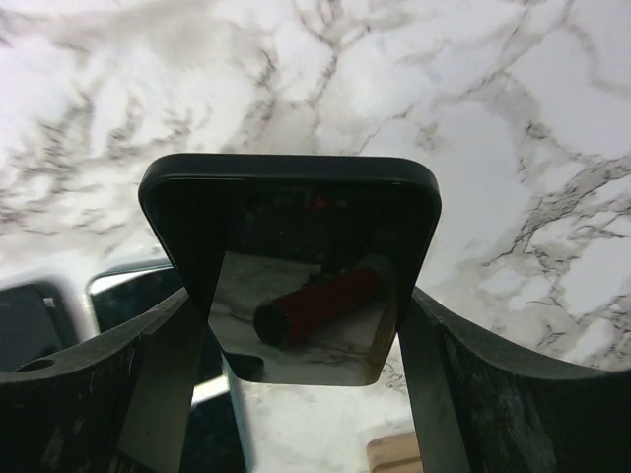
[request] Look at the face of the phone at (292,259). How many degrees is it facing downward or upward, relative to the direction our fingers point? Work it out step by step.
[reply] Normal (right, down, forward): (-0.04, 0.76, -0.64)
Fingers: (0.00, -0.76, 0.65)
Result: 0°
